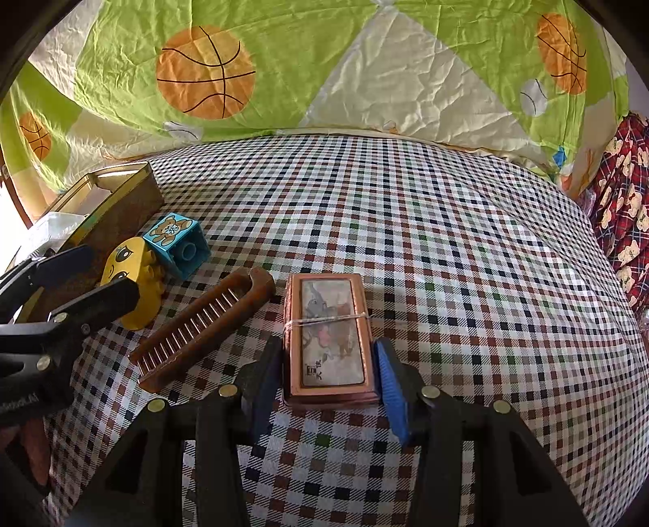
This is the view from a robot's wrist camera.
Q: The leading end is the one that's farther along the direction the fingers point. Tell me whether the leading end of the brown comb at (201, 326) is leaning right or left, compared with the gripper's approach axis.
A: right
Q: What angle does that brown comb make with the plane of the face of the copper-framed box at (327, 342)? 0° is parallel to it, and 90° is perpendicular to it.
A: 1 degree
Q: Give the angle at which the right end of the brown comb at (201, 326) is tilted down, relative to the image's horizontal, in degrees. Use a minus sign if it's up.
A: -39
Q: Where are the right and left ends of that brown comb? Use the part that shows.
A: (269, 273) and (136, 381)
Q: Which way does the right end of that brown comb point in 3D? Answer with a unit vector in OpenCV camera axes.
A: [0.68, -0.54, 0.50]
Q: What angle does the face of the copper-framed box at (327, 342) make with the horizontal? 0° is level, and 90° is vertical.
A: 2 degrees
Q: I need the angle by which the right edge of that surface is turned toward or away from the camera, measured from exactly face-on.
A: away from the camera by 1 degree
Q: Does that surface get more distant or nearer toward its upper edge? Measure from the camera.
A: more distant
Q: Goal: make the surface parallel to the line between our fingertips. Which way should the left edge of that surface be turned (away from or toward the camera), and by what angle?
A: turn it away from the camera by 1 degree
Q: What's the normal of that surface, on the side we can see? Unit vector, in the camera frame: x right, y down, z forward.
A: [0.01, -0.69, -0.72]
